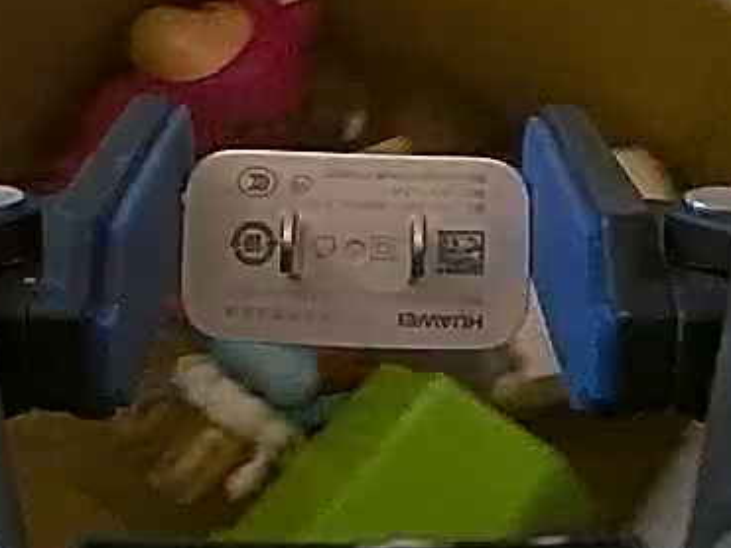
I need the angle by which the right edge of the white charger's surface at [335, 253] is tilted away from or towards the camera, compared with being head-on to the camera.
1 degree towards.
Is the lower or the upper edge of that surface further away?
Lower.
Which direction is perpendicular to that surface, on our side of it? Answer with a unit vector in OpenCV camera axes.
(0.00, 0.24, -0.97)
